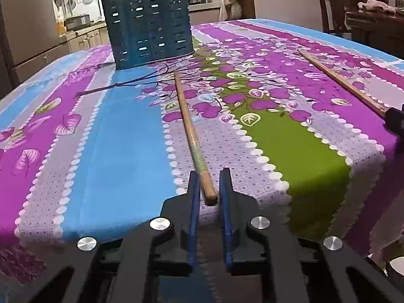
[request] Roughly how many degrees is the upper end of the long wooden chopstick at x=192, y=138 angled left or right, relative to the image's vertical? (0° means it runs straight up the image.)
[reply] Left by 16°.
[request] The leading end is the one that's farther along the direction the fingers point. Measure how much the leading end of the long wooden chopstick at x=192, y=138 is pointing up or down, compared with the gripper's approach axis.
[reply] Up by 11°.
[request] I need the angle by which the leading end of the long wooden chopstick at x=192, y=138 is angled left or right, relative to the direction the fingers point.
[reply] Left by 11°.
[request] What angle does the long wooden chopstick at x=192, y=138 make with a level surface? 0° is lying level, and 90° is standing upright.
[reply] 0°.
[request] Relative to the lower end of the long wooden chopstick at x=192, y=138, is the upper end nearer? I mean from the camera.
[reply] No.
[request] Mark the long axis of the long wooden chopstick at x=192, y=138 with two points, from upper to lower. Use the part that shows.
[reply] x=174, y=70 and x=212, y=205
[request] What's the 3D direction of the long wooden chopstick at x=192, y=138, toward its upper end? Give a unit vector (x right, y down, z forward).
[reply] [-0.18, -0.56, 0.81]
